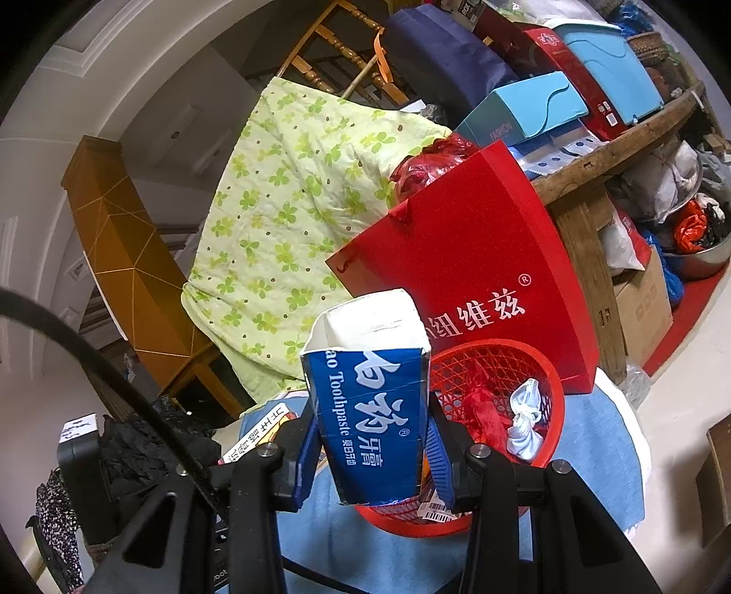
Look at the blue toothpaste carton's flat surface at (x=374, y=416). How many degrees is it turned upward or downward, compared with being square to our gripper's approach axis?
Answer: down by 6 degrees
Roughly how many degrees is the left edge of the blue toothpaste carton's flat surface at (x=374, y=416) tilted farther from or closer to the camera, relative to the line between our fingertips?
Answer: closer by 1 degree
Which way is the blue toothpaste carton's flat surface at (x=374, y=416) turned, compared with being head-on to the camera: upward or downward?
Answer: down
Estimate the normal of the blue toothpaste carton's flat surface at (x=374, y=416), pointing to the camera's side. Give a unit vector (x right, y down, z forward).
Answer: [0.01, 0.26, -0.96]
